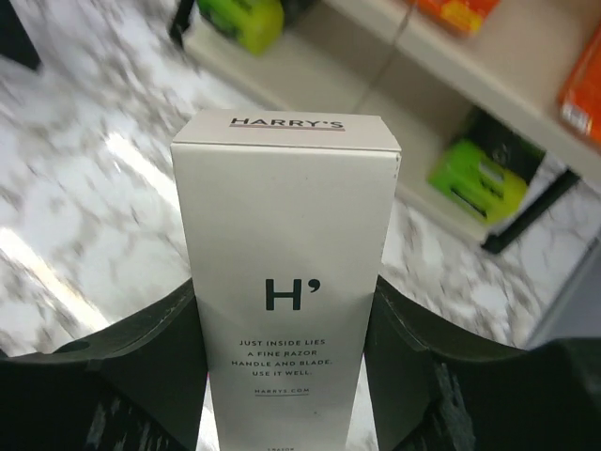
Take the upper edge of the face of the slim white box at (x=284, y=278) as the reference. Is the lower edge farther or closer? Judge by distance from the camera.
farther
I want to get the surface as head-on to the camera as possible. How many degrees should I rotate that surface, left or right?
0 degrees
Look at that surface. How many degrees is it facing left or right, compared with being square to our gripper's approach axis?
2 degrees right
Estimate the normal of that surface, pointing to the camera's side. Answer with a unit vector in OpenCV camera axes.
[0.04, 0.51, -0.86]
